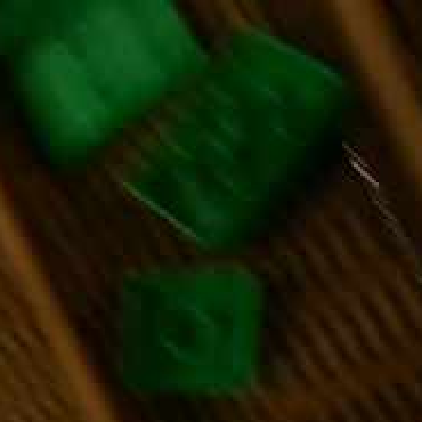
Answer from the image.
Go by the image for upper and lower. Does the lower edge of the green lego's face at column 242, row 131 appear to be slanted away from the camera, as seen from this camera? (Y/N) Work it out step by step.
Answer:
Normal (right, down, forward): (-0.17, -0.22, -0.96)
Result: N
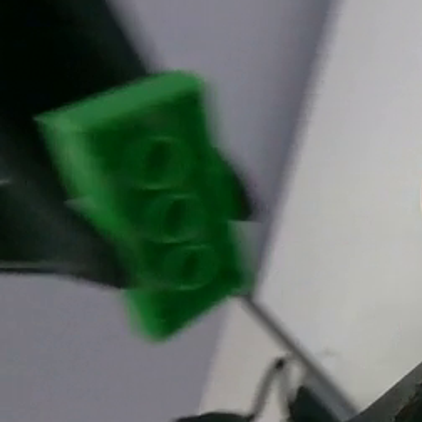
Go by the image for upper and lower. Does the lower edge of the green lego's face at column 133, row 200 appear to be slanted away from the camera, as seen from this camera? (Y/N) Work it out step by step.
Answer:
Normal (right, down, forward): (0.43, 0.41, -0.81)
Result: Y
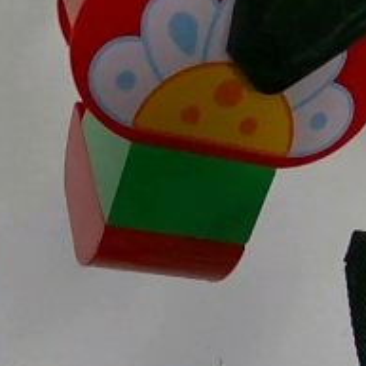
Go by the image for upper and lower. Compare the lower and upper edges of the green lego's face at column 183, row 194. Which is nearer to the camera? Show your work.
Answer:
Normal (right, down, forward): (0.15, 0.56, -0.81)
Result: the upper edge
